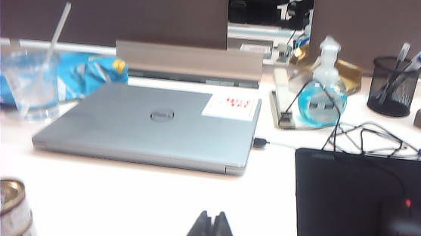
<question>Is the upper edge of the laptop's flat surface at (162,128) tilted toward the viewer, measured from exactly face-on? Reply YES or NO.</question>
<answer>NO</answer>
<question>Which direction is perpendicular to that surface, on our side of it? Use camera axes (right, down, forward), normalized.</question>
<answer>x=0.01, y=-0.87, z=-0.49</answer>
